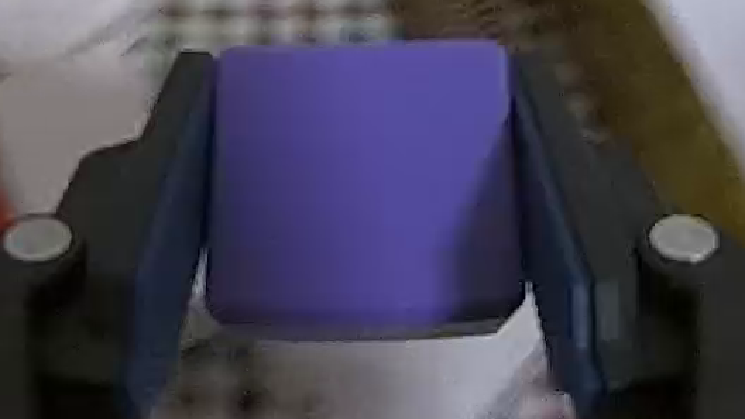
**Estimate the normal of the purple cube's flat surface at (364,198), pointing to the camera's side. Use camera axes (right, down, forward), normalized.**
(0.01, -0.16, -0.99)

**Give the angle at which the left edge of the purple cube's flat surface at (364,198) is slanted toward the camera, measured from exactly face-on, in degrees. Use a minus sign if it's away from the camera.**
0

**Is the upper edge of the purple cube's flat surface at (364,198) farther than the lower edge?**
yes

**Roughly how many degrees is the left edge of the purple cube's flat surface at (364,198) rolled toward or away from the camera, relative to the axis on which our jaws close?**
1 deg away from the camera

